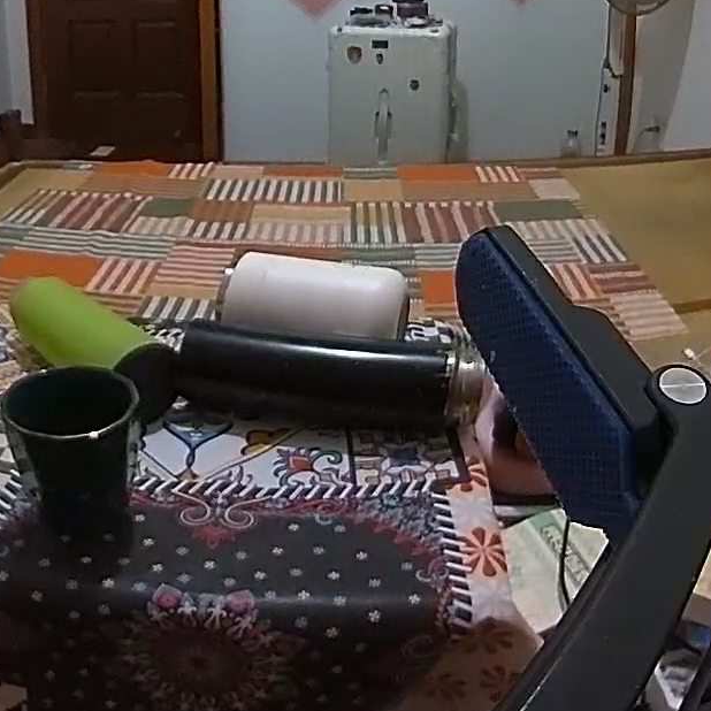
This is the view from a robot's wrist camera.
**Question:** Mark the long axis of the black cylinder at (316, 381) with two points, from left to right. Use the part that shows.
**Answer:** (176, 362) and (456, 390)

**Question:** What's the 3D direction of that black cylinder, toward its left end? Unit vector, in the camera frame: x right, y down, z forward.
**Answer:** (-0.99, -0.10, 0.09)

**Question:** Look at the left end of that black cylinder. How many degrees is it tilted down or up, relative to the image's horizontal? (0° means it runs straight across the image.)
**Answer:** 6° up

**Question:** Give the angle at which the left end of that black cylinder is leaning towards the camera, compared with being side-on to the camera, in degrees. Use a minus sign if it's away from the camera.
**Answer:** -8

